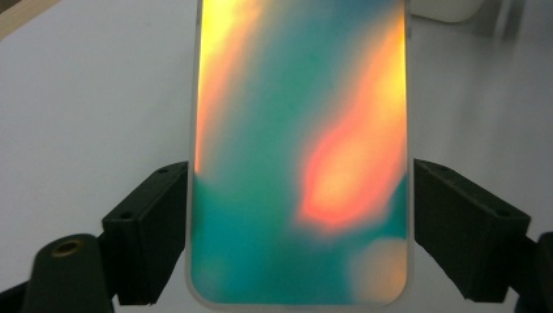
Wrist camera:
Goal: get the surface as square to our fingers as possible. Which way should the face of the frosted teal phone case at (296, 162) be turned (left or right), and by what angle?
turn it right by 1 degree
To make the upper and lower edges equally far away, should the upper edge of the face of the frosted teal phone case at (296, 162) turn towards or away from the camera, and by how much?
turn it towards the camera by 3 degrees
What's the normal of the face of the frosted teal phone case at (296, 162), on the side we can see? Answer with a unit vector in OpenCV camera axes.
x=-0.01, y=-0.08, z=-1.00
